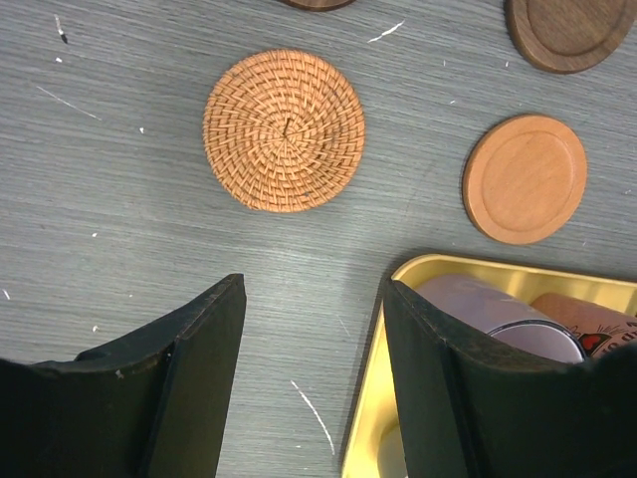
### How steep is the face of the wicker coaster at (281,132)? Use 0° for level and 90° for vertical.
1 deg

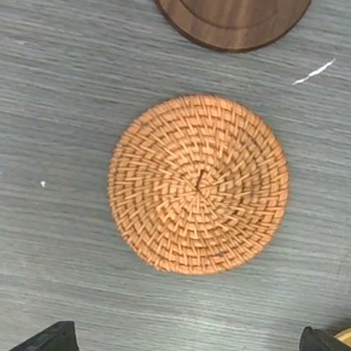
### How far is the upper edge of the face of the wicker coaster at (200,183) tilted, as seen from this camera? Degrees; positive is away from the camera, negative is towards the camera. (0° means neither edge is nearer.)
-1

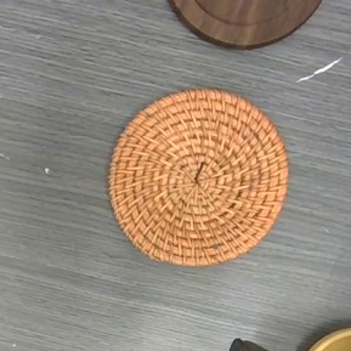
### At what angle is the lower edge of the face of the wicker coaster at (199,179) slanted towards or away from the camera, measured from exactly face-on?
3 deg towards the camera

